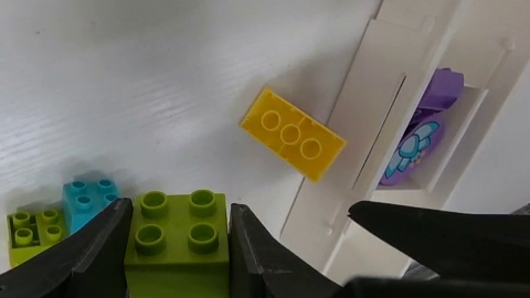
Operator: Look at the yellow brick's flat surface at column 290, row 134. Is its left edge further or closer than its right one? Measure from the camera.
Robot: further
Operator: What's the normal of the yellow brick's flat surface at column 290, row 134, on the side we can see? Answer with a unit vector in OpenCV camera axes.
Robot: [-0.35, -0.10, -0.93]
